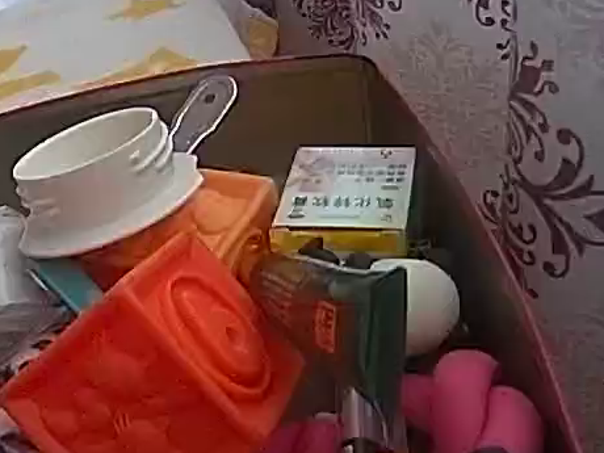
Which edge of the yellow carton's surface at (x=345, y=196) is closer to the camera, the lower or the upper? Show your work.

Normal (right, down, forward): x=-0.11, y=-0.80, z=-0.59
Result: lower

